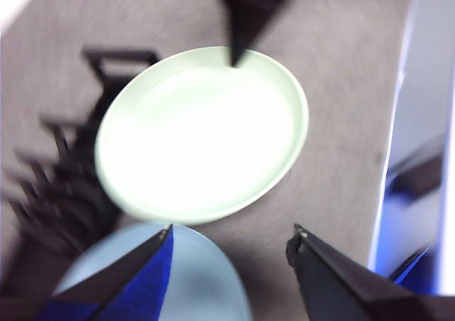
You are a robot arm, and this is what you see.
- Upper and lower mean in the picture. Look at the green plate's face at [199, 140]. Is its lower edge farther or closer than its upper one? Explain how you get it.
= Normal (right, down, forward): x=0.02, y=-0.29, z=-0.96
Result: Closer.
